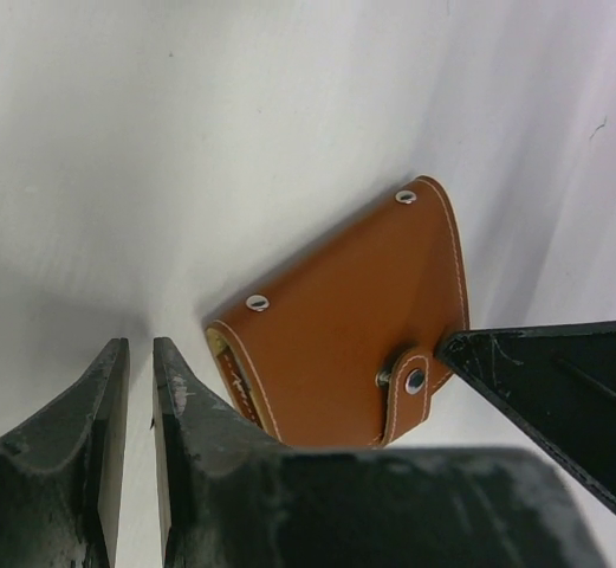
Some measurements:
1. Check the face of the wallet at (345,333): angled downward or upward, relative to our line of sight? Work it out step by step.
Normal (right, down, forward): [0.67, 0.08, -0.74]
Result: down
